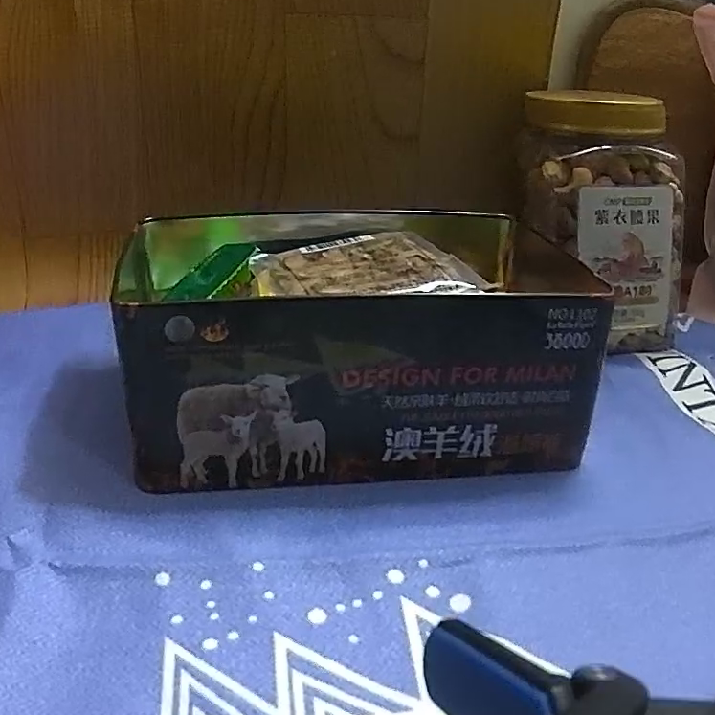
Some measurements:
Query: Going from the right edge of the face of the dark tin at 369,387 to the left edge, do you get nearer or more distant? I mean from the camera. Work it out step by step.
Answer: Normal (right, down, forward): (0.19, 0.44, -0.88)
Result: nearer
